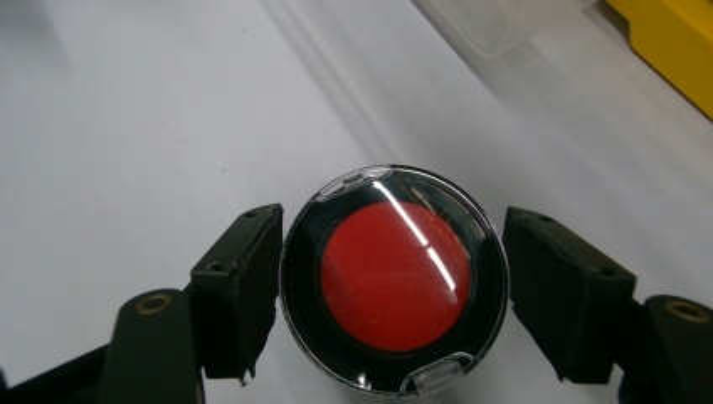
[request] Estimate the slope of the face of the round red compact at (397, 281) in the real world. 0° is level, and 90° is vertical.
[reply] 2 degrees.
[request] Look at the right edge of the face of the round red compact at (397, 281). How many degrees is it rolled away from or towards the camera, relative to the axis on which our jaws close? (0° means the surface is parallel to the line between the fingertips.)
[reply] Towards the camera by 2 degrees.
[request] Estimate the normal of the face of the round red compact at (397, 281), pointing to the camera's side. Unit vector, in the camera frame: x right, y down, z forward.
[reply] (-0.02, -0.28, -0.96)
